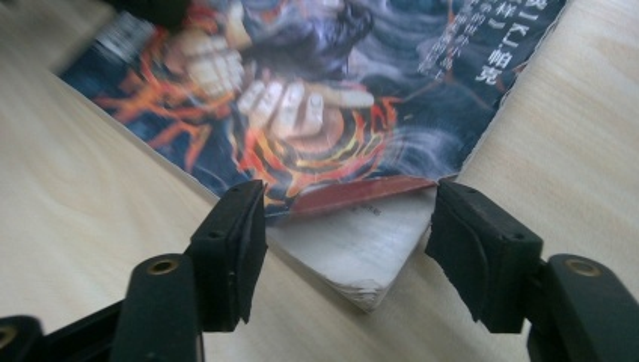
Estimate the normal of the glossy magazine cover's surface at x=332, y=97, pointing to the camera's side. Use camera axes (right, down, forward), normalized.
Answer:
x=-0.13, y=-0.35, z=-0.93
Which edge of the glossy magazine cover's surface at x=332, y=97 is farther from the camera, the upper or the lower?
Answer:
upper
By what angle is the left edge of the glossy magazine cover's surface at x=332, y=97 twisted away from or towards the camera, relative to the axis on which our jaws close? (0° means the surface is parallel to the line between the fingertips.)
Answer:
away by 8 degrees
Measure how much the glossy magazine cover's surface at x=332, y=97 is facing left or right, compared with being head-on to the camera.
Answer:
left by 7 degrees
